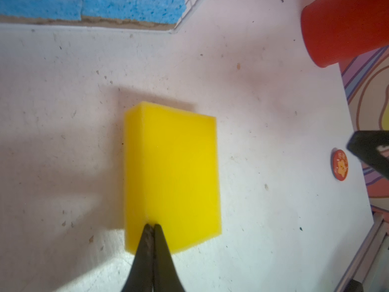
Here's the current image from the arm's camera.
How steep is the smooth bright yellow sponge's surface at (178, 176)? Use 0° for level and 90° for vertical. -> 8°
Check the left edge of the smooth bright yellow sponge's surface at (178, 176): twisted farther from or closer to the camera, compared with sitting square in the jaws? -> Closer to the camera
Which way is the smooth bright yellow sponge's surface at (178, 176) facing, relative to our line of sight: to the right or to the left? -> To the right
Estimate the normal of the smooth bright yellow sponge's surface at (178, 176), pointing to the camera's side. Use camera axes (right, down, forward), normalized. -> x=0.74, y=-0.09, z=-0.67
